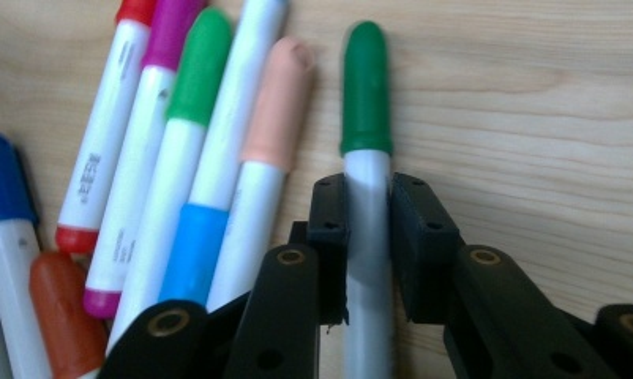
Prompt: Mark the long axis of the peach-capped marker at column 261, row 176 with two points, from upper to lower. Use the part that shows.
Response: column 297, row 40 and column 226, row 313

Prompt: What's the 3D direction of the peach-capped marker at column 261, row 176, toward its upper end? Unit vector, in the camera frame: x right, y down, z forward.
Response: (0.23, -0.97, 0.13)

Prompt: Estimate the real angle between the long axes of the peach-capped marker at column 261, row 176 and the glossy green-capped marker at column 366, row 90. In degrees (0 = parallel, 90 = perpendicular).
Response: 13 degrees

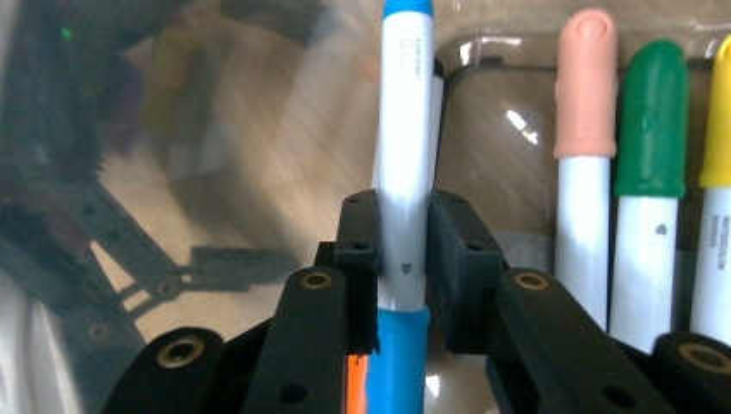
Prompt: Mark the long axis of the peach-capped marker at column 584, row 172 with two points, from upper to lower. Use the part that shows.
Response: column 589, row 9 and column 579, row 325

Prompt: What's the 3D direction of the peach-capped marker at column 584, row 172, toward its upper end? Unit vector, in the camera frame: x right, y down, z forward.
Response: (0.04, -1.00, 0.01)

